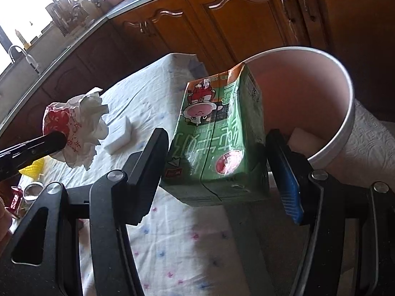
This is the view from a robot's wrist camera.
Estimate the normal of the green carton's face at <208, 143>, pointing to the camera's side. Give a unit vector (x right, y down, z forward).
[-0.46, -0.47, -0.75]

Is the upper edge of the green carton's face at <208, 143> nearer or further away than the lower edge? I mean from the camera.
further away

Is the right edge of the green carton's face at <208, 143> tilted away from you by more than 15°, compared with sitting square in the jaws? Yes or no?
no

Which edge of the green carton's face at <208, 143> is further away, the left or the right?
left

